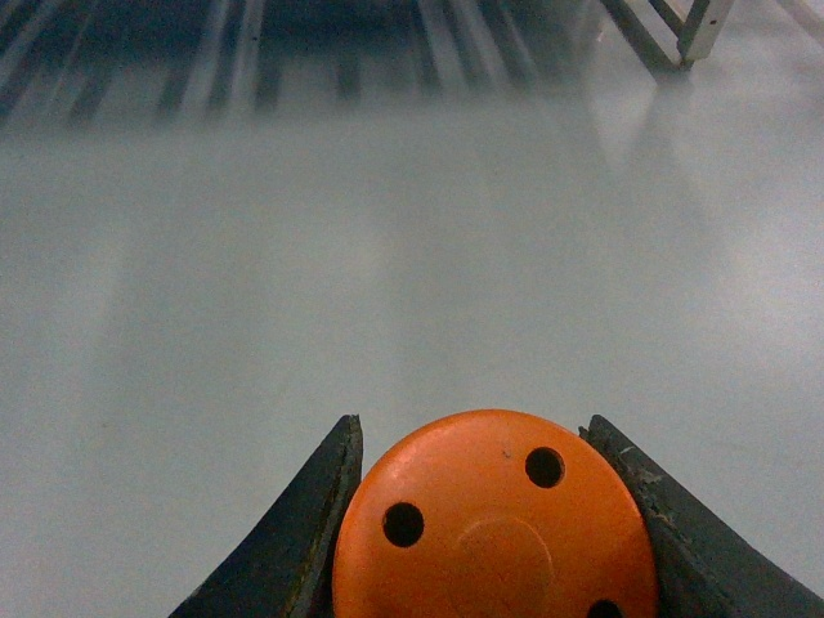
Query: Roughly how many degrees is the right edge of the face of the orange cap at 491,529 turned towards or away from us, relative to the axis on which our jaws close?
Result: 2 degrees towards
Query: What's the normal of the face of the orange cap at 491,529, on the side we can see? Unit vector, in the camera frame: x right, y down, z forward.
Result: x=-0.05, y=-0.50, z=-0.86
